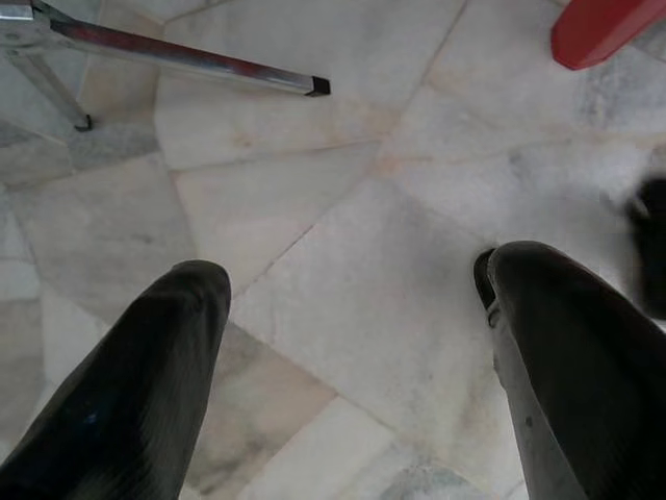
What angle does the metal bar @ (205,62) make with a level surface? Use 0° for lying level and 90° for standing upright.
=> 55 deg.
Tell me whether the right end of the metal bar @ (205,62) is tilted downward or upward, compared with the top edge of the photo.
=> Down.
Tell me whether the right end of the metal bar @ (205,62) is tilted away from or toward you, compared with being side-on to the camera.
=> Away.
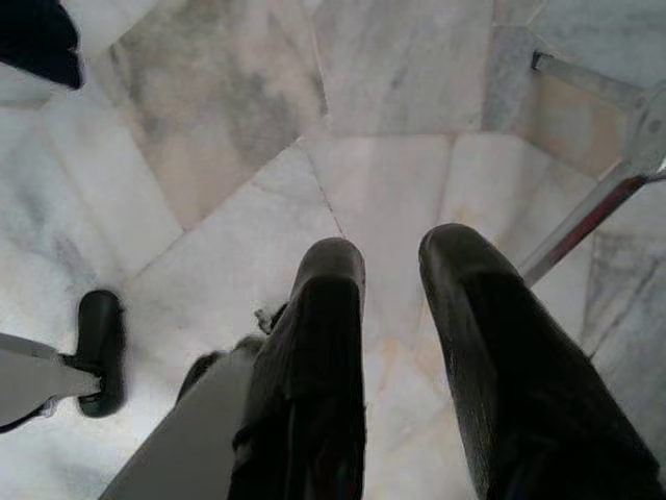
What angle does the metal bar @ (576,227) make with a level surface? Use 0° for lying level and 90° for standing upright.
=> 56 deg.
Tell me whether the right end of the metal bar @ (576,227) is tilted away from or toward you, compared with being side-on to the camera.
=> Toward.
